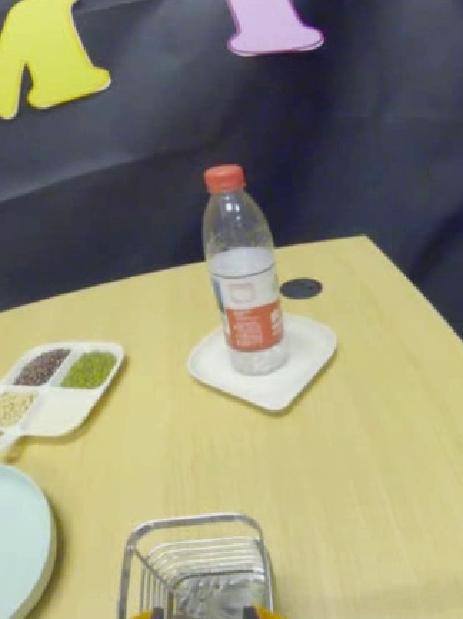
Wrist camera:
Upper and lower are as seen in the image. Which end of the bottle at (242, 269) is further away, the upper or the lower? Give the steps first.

Ends: upper (220, 166); lower (262, 374)
Axis, lower to upper (right, down, forward): [-0.16, -0.91, -0.37]
Result: lower

